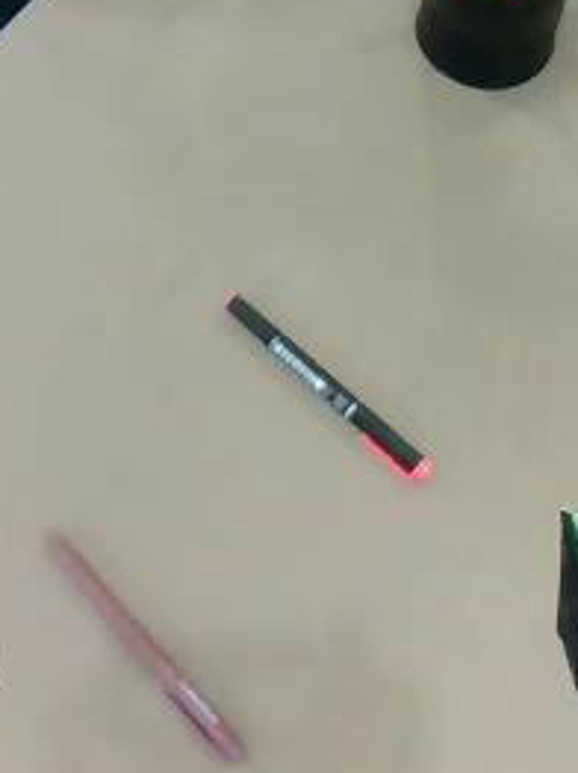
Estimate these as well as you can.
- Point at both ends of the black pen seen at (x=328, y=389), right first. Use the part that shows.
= (x=428, y=480) and (x=229, y=299)
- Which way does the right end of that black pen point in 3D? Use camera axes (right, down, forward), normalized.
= (0.72, 0.66, -0.20)
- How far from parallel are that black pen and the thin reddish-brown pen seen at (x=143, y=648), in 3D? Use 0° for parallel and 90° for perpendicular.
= 4°
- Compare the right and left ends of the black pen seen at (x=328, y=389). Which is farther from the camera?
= the left end
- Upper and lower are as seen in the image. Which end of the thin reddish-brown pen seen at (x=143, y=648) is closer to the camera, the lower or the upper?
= the lower end
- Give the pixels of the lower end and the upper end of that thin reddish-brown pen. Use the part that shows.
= (x=240, y=759) and (x=50, y=534)
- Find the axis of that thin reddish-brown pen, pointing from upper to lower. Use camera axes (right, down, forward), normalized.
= (0.66, 0.71, -0.23)
